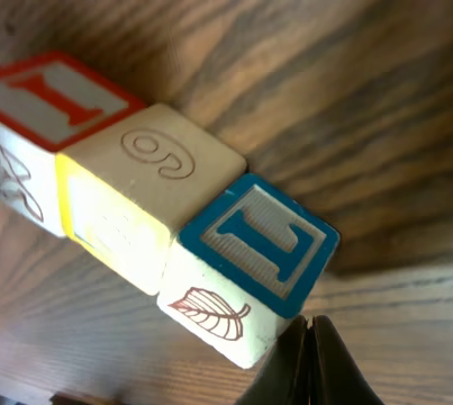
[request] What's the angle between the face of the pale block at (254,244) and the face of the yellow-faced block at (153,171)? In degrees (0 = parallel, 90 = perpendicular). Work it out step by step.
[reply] Normal (right, down, forward): x=0.20, y=-0.56, z=-0.80
Other normal: x=0.21, y=-0.58, z=-0.79
Result: 1 degree
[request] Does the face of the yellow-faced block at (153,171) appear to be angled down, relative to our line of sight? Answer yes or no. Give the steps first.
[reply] Normal (right, down, forward): x=0.21, y=-0.58, z=-0.79
Result: no
